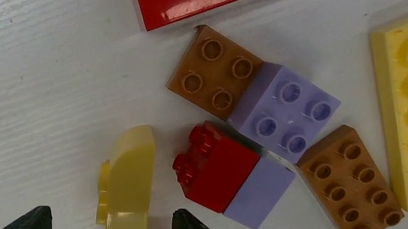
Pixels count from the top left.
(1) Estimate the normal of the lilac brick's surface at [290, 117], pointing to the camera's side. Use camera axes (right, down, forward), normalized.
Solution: x=0.27, y=0.21, z=-0.94
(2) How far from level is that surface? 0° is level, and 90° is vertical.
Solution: 2°.
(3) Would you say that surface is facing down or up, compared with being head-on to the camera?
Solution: Down.
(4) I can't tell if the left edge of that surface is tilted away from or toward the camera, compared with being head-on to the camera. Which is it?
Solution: Toward the camera.
